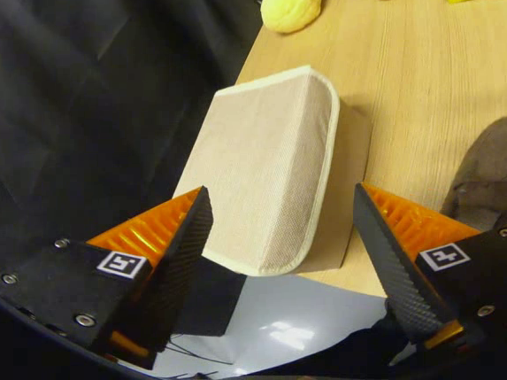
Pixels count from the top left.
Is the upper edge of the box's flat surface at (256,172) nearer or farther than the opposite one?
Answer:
farther
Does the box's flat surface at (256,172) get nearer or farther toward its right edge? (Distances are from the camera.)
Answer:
nearer
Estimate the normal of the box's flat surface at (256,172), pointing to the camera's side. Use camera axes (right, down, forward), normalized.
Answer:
x=-0.71, y=-0.22, z=-0.67
